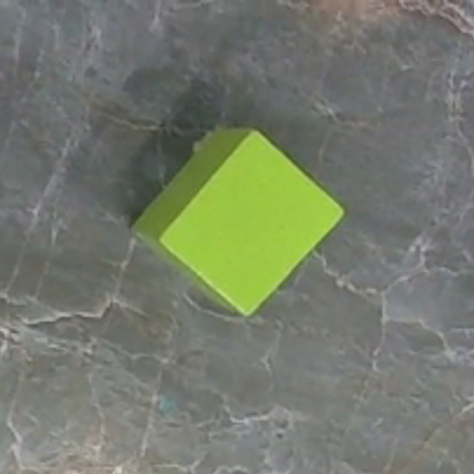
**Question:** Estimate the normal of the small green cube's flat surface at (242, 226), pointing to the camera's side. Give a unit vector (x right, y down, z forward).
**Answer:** [0.28, 0.08, -0.96]

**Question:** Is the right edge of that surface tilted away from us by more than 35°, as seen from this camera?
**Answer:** no

